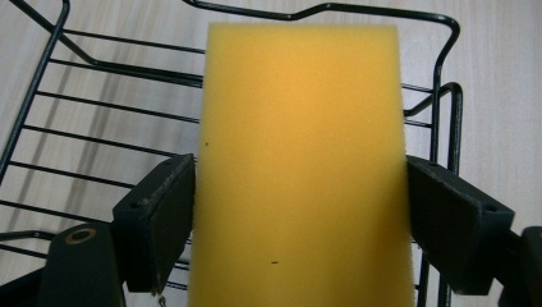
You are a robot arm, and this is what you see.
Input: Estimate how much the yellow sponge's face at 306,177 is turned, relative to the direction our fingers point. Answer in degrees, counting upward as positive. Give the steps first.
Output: Normal (right, down, forward): [0.00, -0.17, -0.99]
Fingers: [0.00, -0.30, 0.95]
Result: 27
